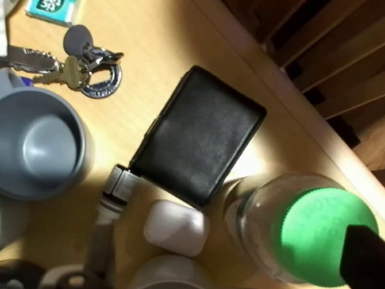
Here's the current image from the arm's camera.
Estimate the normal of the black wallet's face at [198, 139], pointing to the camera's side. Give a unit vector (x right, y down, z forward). [0.01, -0.06, -1.00]
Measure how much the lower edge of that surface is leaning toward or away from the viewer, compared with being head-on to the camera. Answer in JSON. {"direction": "toward", "degrees": 4}
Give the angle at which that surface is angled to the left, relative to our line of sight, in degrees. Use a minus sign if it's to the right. -1
